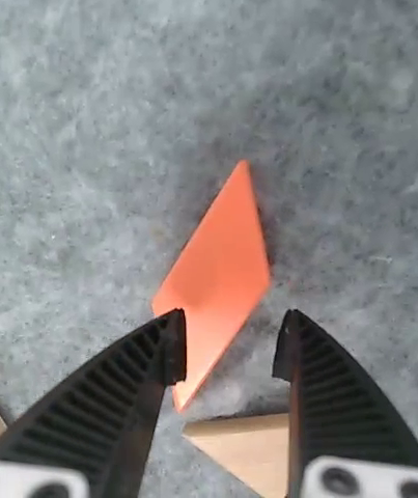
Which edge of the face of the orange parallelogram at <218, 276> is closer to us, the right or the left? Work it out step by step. Normal (right, down, forward): x=-0.28, y=0.07, z=-0.96
Result: The right edge.
